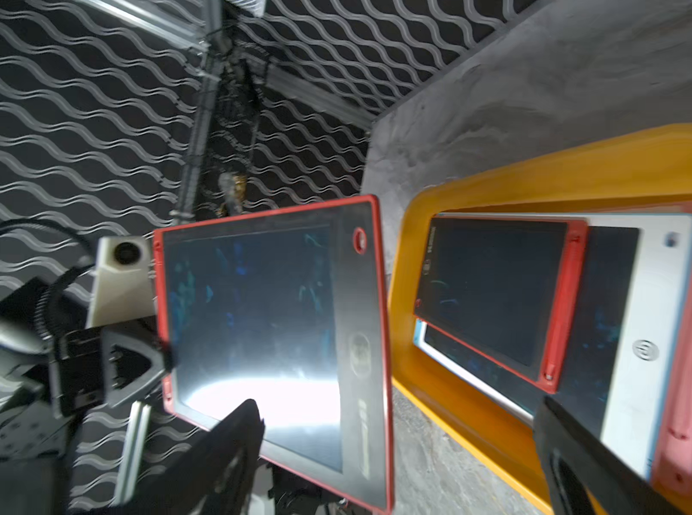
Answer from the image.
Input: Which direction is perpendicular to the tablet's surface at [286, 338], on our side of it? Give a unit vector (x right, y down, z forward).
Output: x=-0.64, y=0.06, z=-0.76
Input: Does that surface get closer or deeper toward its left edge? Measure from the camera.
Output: Deeper
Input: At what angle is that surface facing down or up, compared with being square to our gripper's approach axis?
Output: Up by 23 degrees
